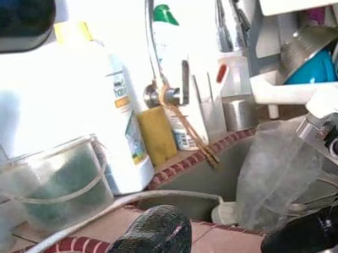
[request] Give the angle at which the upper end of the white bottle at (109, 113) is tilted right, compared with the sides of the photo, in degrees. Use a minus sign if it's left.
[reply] -22
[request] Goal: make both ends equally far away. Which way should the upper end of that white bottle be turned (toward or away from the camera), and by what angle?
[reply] Turn it away from the camera by 5°.
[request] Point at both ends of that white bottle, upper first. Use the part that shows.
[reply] (71, 20) and (141, 190)
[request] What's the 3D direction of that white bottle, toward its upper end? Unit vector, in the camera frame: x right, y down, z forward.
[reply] x=-0.29, y=-0.94, z=-0.16
